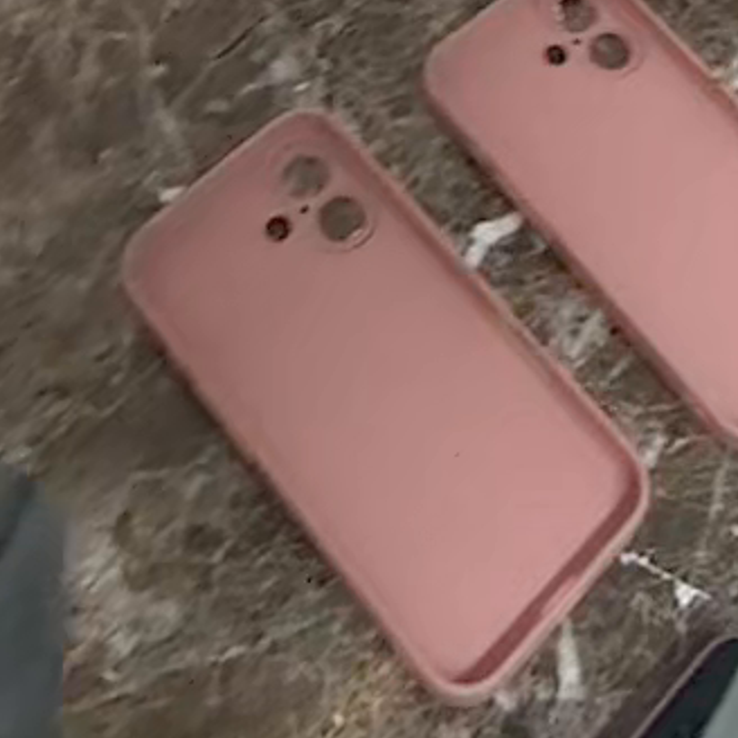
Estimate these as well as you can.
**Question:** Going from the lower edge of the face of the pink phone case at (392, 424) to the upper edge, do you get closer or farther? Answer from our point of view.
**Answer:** Farther.

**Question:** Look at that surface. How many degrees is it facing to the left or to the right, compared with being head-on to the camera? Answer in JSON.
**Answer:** {"direction": "right", "degrees": 2}

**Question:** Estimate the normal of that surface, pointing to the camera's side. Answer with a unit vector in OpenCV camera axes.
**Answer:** (0.03, -0.43, -0.90)

